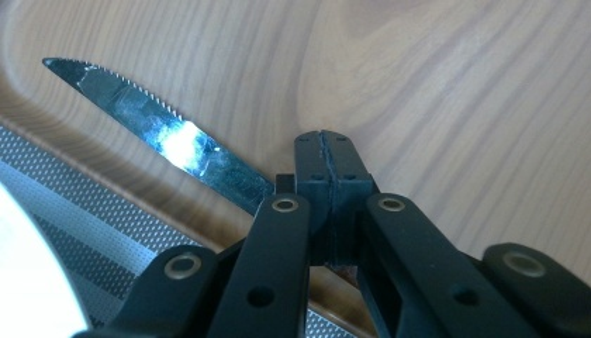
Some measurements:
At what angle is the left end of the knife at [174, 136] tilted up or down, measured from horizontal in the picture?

up by 36 degrees

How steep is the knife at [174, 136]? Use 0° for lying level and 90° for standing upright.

1 degree

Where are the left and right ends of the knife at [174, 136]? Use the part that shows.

[53, 49] and [265, 203]

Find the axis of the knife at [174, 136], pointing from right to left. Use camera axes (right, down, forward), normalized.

(-0.81, -0.59, 0.00)

